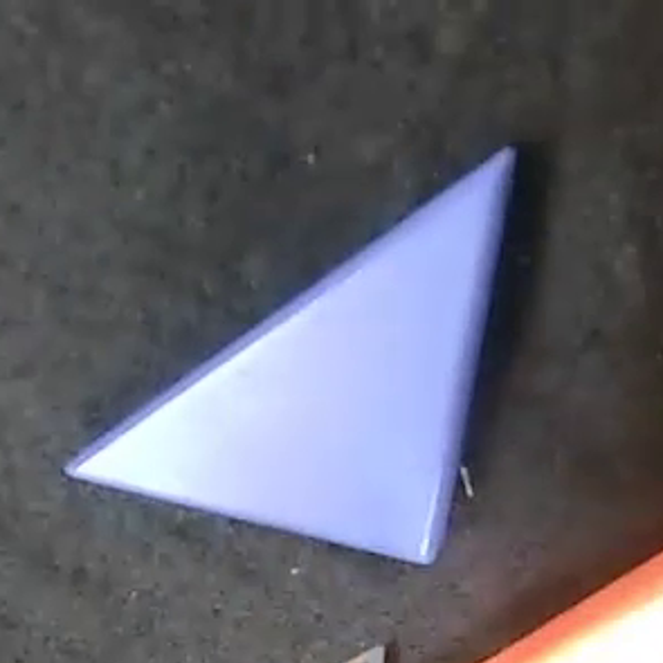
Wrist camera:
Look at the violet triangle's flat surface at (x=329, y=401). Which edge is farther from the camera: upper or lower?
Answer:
Lower
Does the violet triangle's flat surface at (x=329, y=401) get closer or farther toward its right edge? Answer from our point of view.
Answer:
Closer
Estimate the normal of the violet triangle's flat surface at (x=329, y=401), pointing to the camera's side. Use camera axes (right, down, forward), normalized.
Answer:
[-0.32, 0.22, -0.92]
